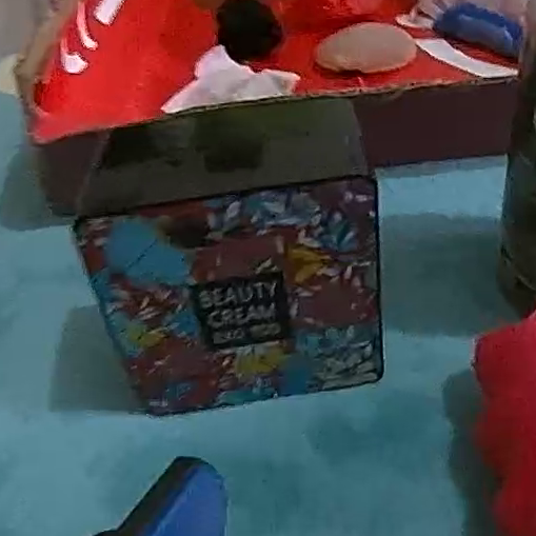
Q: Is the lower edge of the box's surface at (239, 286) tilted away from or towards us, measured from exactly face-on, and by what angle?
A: Away by 40 degrees.
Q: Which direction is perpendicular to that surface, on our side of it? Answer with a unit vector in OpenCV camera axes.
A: x=0.06, y=0.62, z=-0.78
